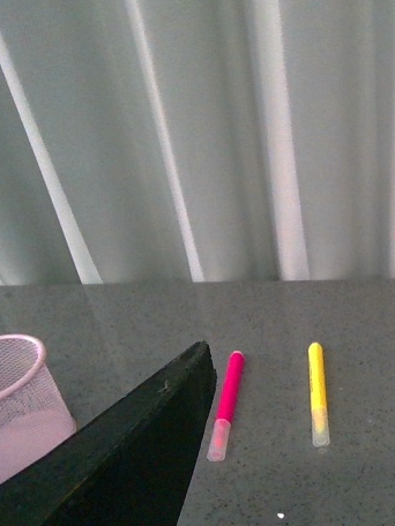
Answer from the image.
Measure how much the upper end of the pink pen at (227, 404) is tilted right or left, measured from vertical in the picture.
12° right
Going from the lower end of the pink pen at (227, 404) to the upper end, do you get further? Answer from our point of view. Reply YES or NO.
YES
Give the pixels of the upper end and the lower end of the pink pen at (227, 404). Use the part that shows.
(239, 351) and (215, 461)
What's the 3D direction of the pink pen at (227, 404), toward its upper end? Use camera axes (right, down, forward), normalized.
[0.22, -0.52, 0.83]
